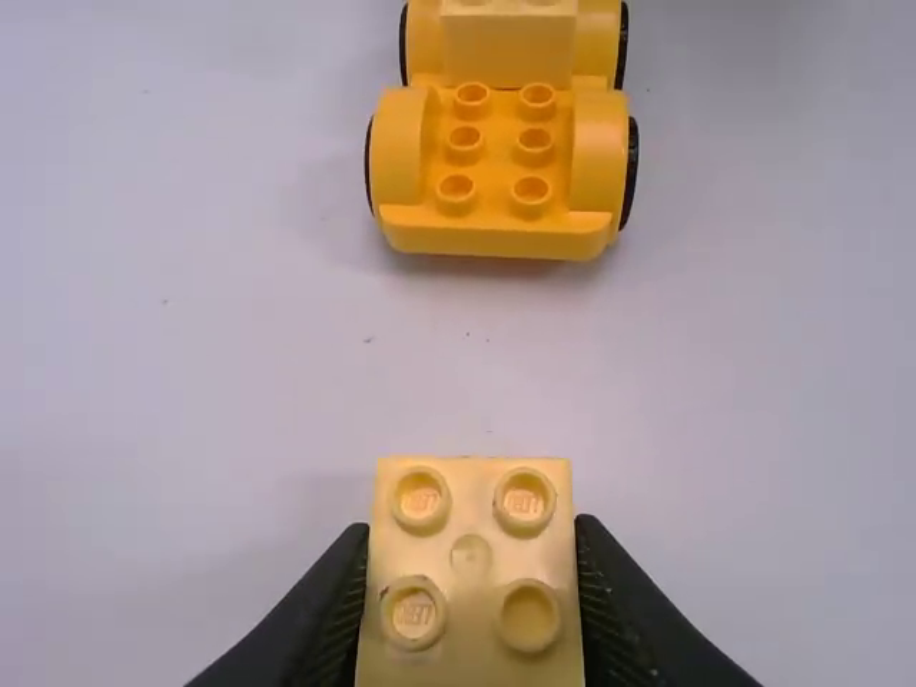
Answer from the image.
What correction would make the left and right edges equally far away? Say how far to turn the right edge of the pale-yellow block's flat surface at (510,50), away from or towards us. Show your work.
Normal (right, down, forward): (-0.15, 0.76, -0.63)
Result: turn it 5 degrees away from us
